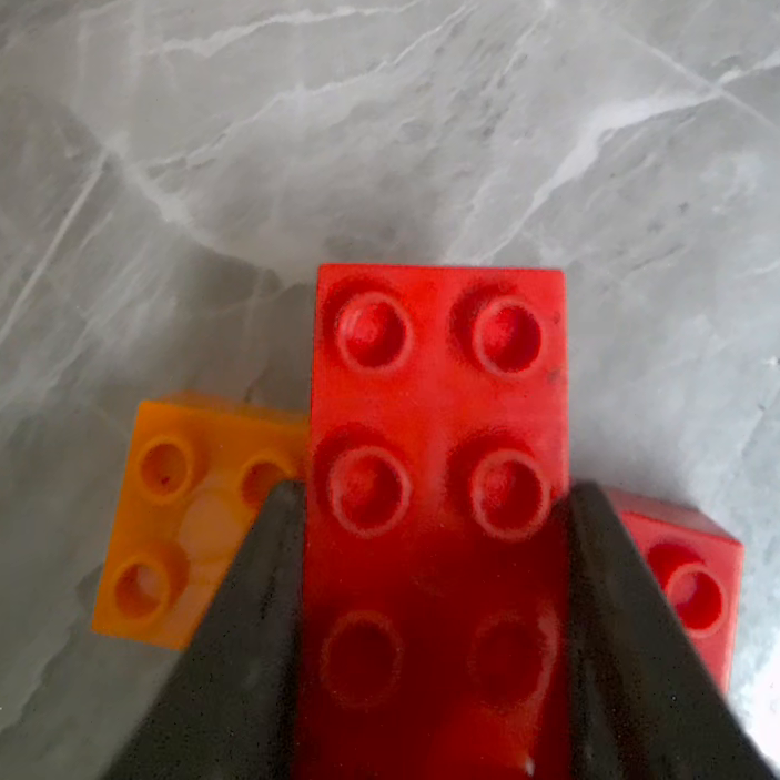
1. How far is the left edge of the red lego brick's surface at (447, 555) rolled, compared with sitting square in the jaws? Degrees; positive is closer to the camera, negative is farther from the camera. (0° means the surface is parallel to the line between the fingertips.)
2
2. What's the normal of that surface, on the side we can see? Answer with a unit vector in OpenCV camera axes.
[-0.01, 0.03, -1.00]
